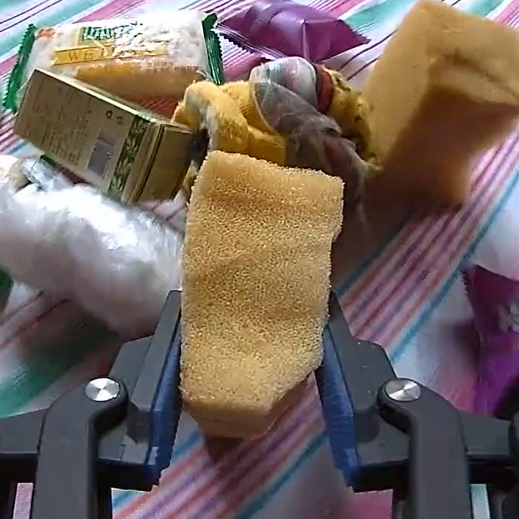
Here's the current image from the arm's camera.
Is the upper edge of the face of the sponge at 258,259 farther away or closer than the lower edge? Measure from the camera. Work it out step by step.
Normal (right, down, forward): x=0.09, y=-0.16, z=-0.98
Result: Farther away
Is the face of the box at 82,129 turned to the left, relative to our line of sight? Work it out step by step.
Normal (right, down, forward): x=-0.32, y=0.04, z=-0.95
Result: Yes
